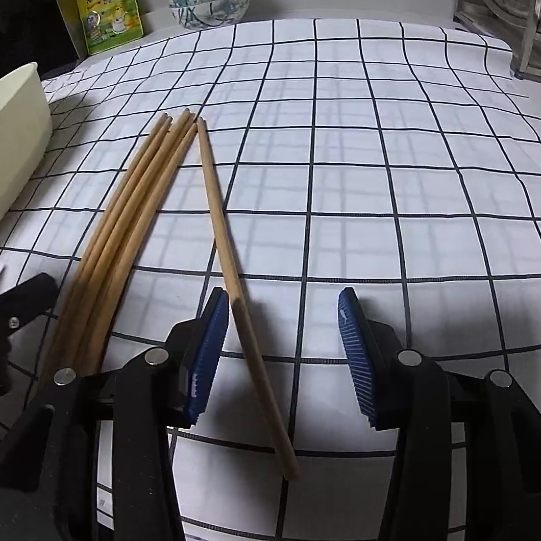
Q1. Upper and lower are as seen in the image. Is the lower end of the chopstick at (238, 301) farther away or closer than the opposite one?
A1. Closer.

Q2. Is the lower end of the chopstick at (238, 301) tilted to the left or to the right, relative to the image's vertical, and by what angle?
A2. 14° right.

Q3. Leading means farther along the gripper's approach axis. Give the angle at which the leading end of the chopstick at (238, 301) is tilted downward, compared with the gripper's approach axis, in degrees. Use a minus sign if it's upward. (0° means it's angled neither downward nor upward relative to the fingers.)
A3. -35

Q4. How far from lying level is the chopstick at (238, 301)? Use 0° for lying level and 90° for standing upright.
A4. 1°.

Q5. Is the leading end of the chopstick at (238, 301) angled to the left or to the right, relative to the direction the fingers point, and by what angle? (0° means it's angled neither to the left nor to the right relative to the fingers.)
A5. 20° left.

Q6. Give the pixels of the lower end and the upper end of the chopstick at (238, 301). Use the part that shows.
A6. (292, 479) and (199, 118)

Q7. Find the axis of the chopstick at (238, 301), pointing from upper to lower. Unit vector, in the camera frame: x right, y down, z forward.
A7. [0.27, 0.81, -0.51]

